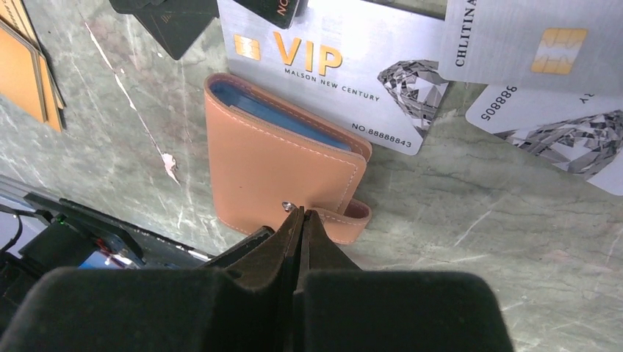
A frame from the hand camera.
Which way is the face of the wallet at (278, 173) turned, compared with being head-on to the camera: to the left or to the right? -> to the left
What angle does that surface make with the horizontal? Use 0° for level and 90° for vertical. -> 3°
